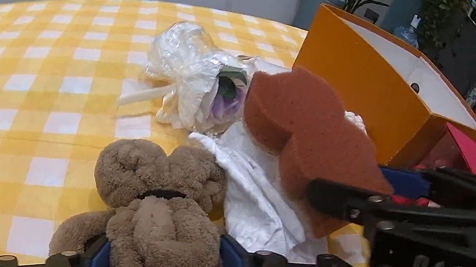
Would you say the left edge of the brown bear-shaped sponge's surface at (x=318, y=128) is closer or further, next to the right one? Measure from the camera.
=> Closer
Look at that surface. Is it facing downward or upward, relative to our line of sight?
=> Up
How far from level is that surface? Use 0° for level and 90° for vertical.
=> 14 degrees
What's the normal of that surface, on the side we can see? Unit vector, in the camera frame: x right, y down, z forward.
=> x=0.22, y=-0.55, z=-0.81
